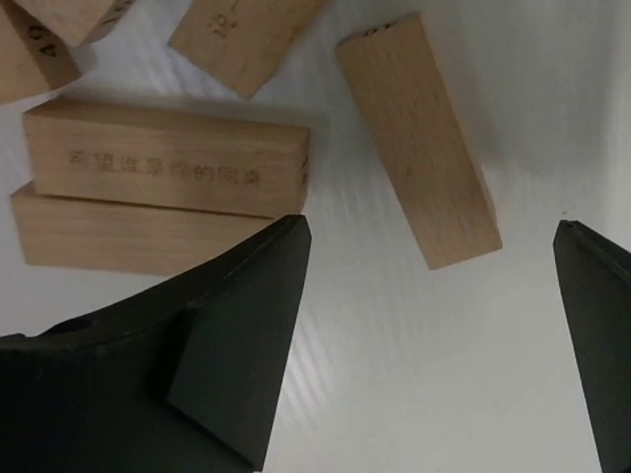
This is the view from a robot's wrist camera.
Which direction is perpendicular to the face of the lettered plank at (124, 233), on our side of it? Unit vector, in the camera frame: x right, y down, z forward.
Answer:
x=-0.14, y=0.55, z=-0.82
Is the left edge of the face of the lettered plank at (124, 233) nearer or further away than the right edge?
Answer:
Further away.
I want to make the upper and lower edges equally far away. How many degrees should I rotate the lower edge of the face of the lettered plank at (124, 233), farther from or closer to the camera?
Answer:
Turn it closer to the camera by 36 deg.
